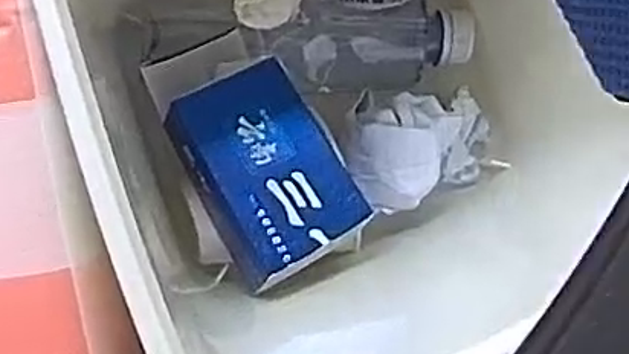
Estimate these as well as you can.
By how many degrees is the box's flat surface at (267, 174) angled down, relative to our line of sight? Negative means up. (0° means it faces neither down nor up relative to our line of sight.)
-11
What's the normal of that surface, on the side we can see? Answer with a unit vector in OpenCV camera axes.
x=0.10, y=-0.19, z=-0.98
